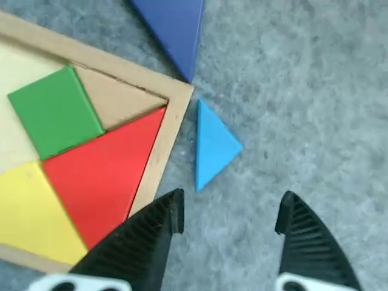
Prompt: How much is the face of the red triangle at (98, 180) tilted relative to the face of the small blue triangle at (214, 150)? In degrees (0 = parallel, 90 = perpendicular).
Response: 3 degrees

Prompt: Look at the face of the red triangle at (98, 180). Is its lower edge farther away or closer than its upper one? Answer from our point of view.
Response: farther away

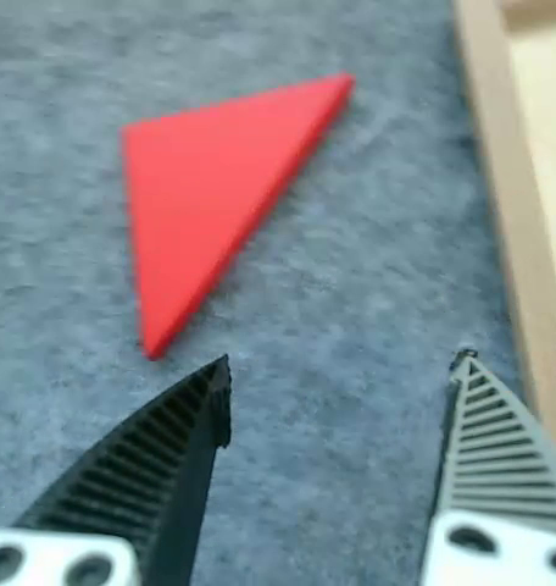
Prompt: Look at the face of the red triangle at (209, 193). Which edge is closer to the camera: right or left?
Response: right

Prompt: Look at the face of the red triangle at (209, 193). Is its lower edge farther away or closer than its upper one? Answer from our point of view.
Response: closer

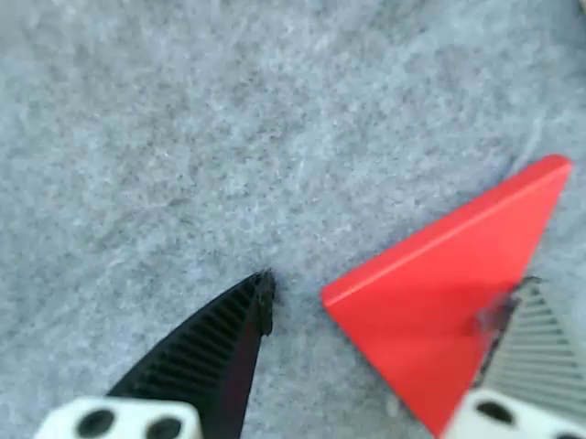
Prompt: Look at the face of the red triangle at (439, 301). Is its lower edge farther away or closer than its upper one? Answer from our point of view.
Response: farther away

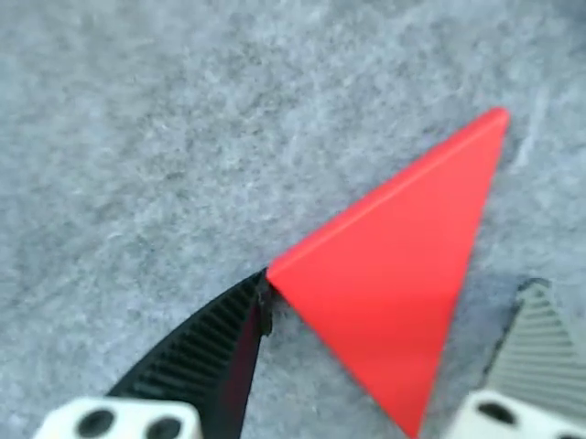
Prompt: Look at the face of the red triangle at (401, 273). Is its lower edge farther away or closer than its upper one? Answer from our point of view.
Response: farther away

